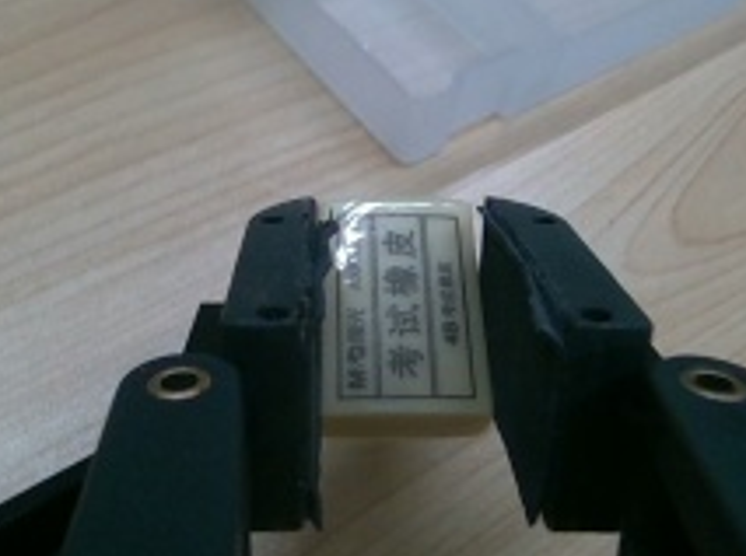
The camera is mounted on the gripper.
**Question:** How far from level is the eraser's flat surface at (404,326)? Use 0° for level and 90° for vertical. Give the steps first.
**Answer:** Normal (right, down, forward): (0.14, -0.49, -0.86)
Up: (0.11, -0.54, -0.83)
Result: 4°

